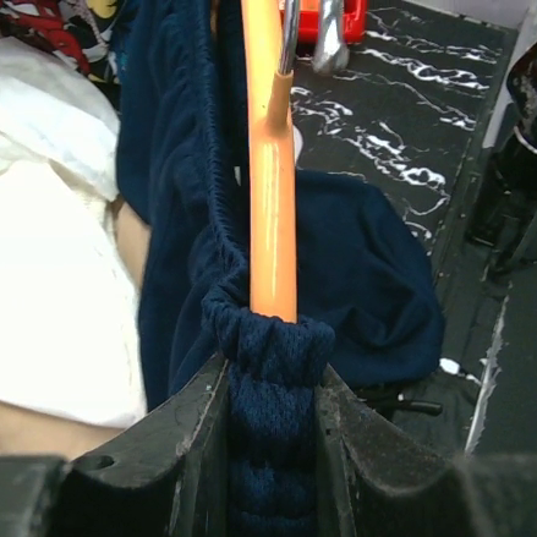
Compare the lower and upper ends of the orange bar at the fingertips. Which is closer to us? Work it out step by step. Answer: Ends: upper (259, 0); lower (277, 321)
Axis, lower to upper (right, down, forward): x=-0.05, y=-0.94, z=0.33
Result: lower
